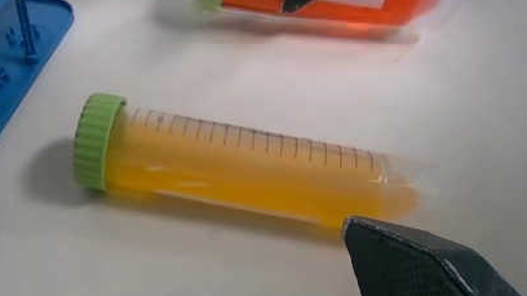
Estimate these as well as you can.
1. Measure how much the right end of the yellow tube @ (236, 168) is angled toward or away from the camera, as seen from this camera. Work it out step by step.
Ends: right (420, 198); left (74, 142)
Axis, left to right (right, down, forward): (0.98, 0.17, 0.13)
Result: away from the camera by 5 degrees
